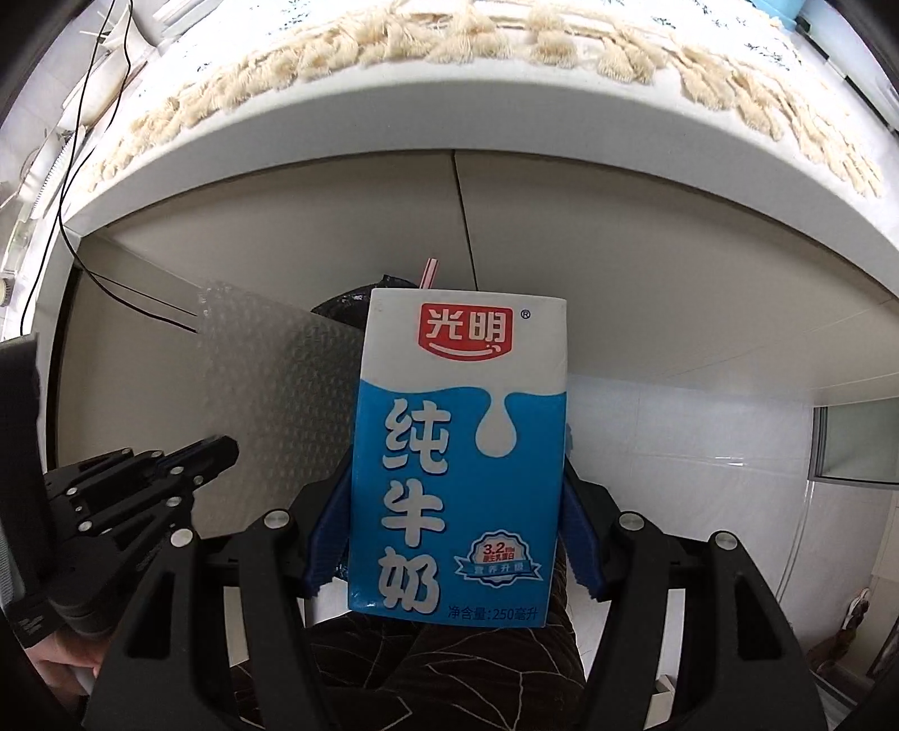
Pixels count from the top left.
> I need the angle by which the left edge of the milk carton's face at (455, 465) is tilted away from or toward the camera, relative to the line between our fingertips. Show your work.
Normal (right, down, forward): [-0.06, -0.24, -0.97]
Line between the fingertips: [1.00, 0.00, -0.02]
Result: Away by 2 degrees
